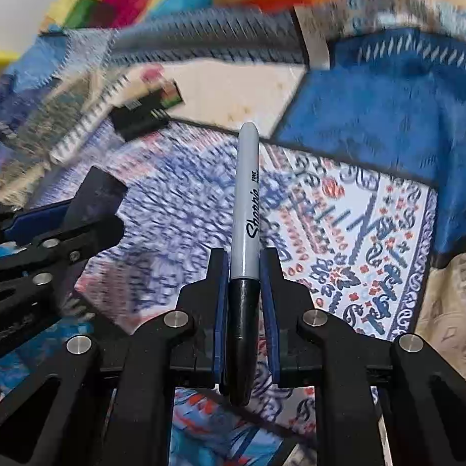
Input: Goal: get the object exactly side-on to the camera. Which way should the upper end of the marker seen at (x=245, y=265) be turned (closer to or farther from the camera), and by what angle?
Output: turn it closer to the camera by 32°
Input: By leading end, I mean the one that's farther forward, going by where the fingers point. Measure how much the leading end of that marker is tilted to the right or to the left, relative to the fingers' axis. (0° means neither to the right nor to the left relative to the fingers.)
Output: right by 3°
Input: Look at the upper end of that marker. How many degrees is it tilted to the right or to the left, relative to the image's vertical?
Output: right by 2°
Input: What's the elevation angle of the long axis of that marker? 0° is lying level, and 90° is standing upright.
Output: 6°
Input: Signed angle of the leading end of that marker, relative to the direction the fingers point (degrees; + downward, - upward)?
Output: -34
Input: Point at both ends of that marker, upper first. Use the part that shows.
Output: (x=249, y=122) and (x=240, y=405)
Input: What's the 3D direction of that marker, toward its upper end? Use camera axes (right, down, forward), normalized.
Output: [0.05, -0.85, 0.52]
